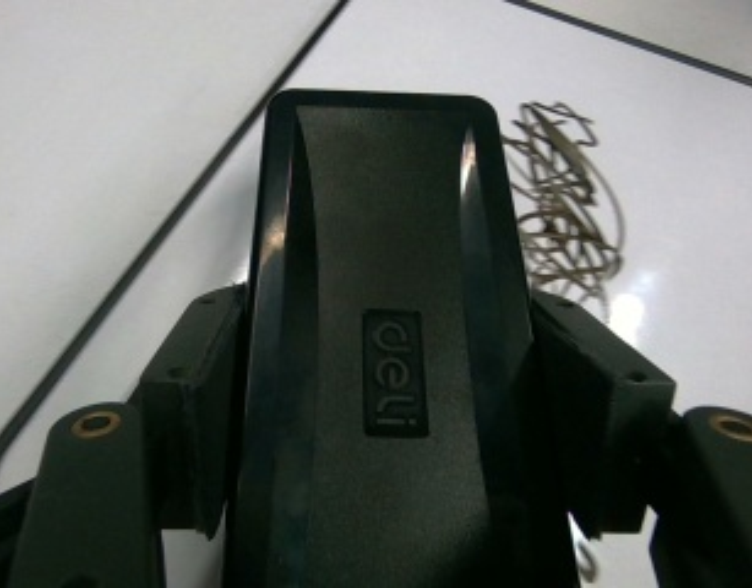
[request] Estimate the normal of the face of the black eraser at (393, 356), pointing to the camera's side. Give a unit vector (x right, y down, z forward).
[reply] (0.10, -0.46, -0.88)
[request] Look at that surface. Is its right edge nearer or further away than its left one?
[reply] further away
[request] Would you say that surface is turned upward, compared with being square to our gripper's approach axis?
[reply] yes
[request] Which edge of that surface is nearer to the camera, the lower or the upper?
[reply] the lower edge
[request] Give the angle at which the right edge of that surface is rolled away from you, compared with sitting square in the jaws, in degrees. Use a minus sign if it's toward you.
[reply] 2
